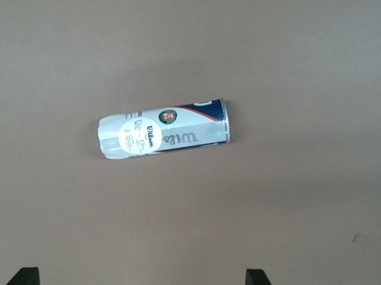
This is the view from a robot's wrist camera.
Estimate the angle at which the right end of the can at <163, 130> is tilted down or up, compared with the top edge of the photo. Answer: 8 degrees up
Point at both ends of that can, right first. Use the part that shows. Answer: <228, 121> and <99, 139>
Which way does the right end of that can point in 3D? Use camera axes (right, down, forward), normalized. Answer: [0.99, -0.13, 0.05]
